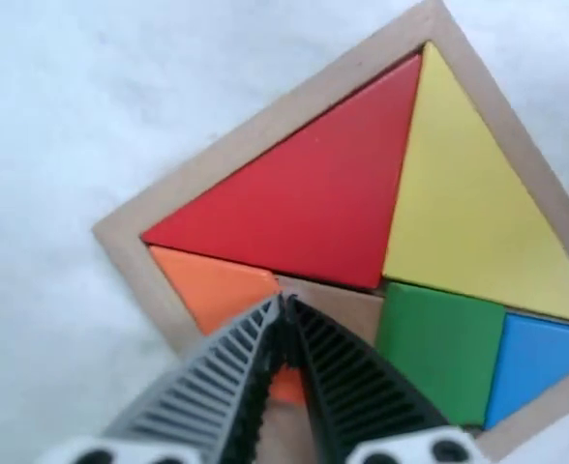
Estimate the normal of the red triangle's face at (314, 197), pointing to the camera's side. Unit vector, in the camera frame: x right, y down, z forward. x=-0.05, y=0.02, z=-1.00
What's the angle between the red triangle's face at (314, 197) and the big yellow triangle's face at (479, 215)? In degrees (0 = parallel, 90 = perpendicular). 2 degrees
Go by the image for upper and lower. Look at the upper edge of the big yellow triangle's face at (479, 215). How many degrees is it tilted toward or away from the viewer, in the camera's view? 0 degrees
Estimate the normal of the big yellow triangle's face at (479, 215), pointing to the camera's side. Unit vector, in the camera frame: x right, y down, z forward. x=-0.01, y=0.03, z=-1.00
